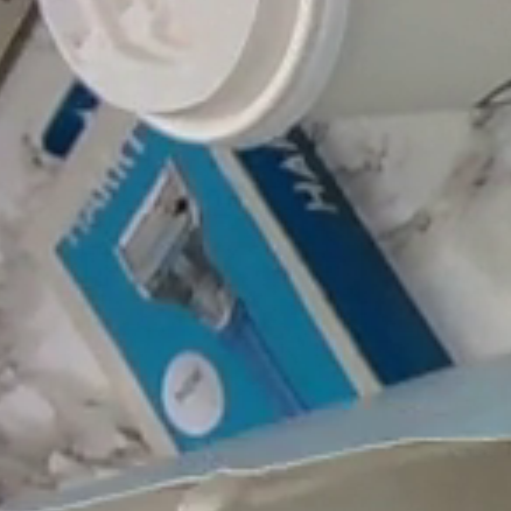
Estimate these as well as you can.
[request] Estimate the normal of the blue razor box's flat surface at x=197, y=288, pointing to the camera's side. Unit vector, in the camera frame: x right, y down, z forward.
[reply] (-0.79, 0.09, -0.60)
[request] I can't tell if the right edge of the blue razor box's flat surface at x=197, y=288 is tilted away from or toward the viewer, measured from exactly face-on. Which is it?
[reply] toward the viewer
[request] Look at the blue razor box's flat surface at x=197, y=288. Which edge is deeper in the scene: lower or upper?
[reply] the lower edge
